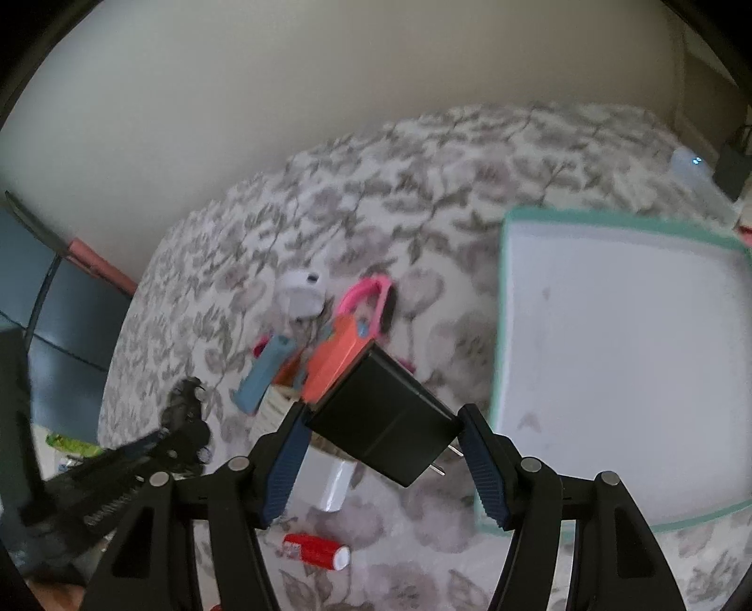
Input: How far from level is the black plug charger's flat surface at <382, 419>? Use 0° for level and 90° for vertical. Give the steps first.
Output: Normal (right, down, forward): (0.07, -0.02, -1.00)
Up: (-0.40, -0.46, -0.79)
Result: 39°
